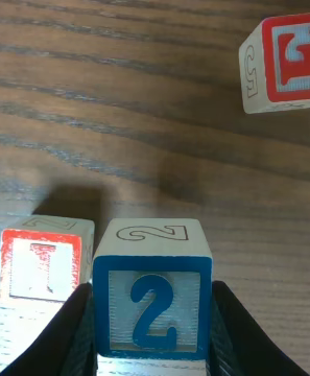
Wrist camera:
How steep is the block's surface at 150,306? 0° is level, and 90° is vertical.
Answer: 3°
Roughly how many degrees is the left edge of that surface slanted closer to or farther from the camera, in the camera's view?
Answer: farther from the camera by 2°
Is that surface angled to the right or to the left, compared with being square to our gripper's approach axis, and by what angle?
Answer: to the left by 3°
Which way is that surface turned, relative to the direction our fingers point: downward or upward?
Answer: upward
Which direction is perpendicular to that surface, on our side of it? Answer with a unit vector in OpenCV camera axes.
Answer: [-0.03, 0.06, -1.00]
